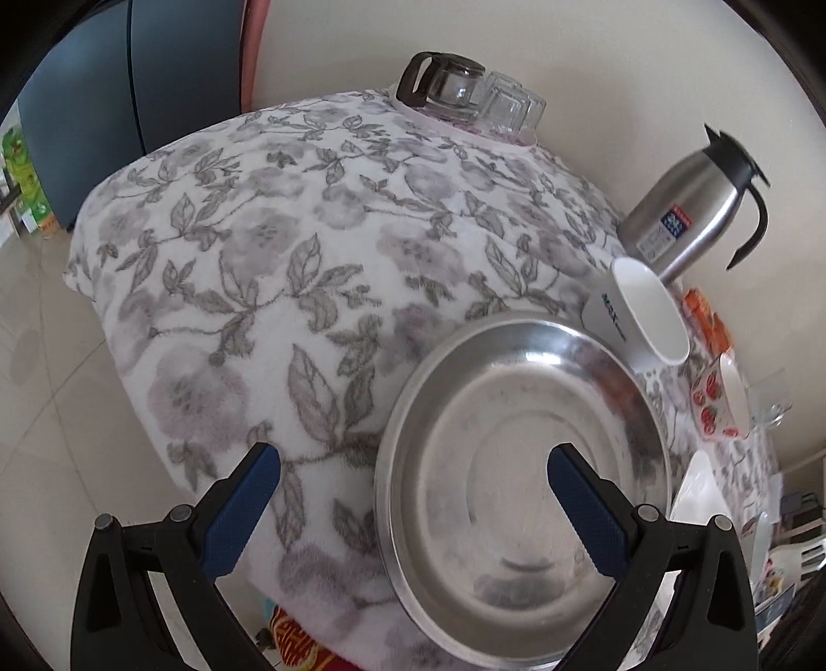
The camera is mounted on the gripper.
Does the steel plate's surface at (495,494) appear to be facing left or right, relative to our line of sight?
Right.
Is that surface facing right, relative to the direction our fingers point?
Yes.
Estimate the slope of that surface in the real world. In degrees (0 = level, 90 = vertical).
0 degrees.
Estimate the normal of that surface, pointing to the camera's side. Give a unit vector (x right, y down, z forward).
x=0.26, y=-0.48, z=-0.84
